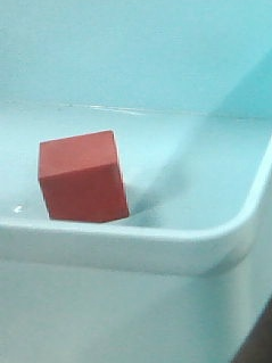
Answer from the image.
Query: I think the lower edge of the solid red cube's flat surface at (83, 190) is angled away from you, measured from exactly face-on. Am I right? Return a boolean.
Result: true
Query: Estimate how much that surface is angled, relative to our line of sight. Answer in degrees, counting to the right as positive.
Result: 5
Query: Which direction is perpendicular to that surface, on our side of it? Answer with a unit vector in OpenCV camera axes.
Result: [0.14, 0.53, -0.84]
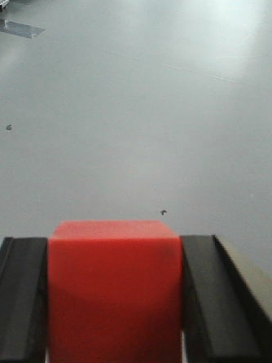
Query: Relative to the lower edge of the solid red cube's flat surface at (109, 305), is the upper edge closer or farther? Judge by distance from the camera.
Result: closer
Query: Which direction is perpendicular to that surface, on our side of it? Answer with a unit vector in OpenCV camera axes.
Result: [0.09, 0.21, -0.97]
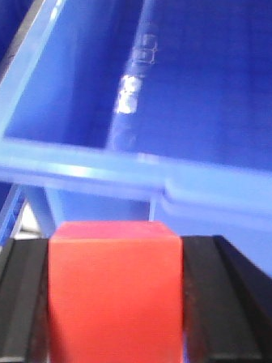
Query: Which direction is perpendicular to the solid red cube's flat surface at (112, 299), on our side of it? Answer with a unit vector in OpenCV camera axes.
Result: [0.14, 0.07, -0.99]
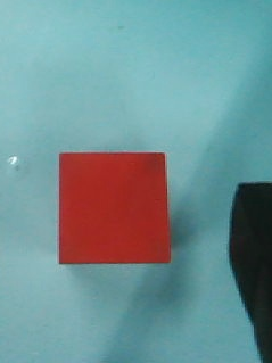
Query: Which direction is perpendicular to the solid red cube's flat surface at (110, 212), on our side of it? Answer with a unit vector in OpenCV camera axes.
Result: [0.11, -0.09, -0.99]
